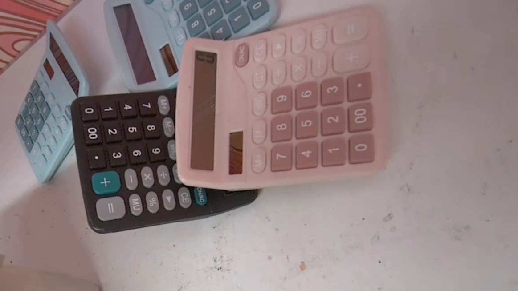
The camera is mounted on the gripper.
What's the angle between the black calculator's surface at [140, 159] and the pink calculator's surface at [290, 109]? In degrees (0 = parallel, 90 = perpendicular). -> 27°.
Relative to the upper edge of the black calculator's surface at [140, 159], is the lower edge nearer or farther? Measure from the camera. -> Nearer.
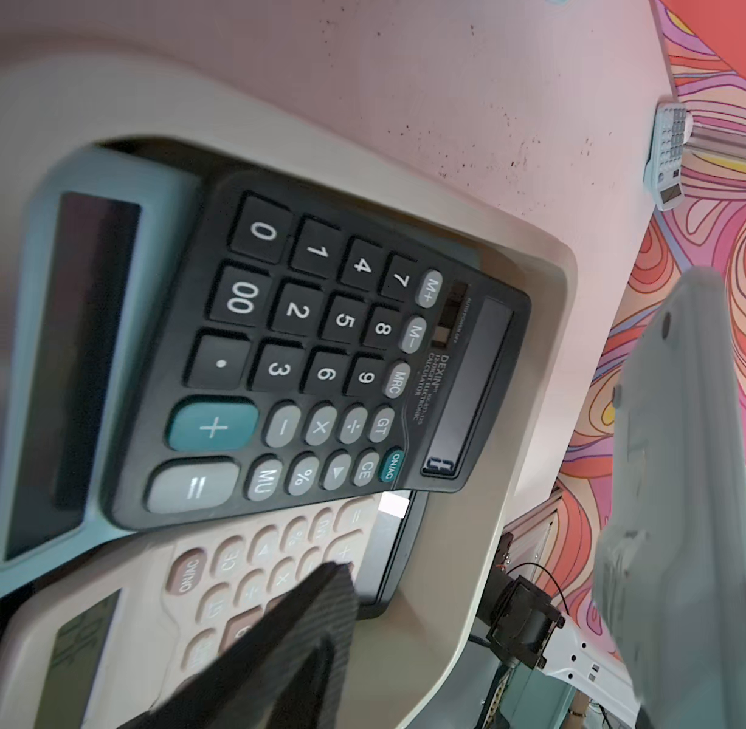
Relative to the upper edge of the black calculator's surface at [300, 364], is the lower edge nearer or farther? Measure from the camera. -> Farther.
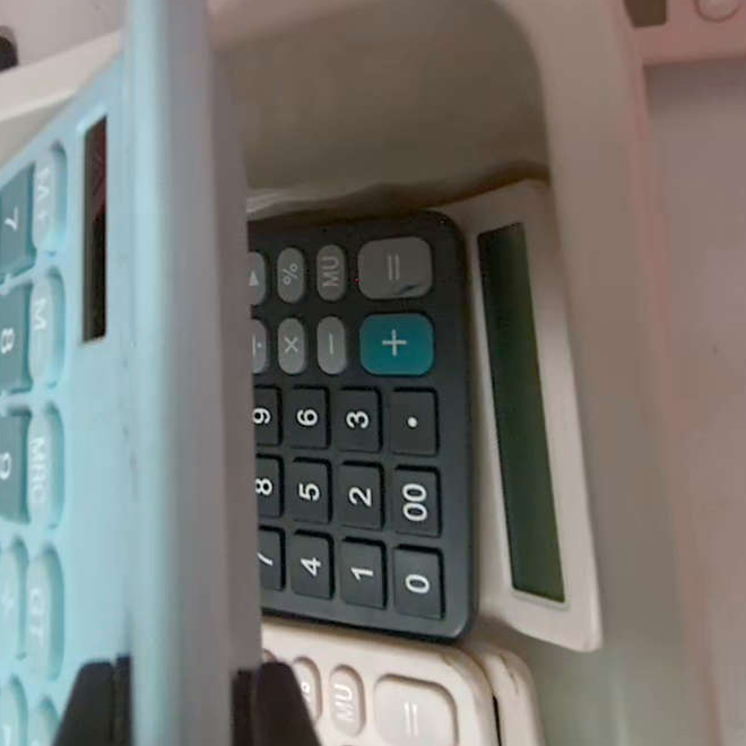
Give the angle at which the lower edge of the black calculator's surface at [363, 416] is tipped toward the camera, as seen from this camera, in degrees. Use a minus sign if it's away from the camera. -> -6
